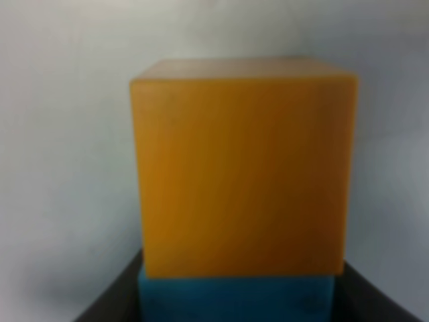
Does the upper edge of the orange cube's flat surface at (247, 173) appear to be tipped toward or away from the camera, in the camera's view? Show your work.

Normal (right, down, forward): [0.02, 0.37, -0.93]
Result: Toward the camera.

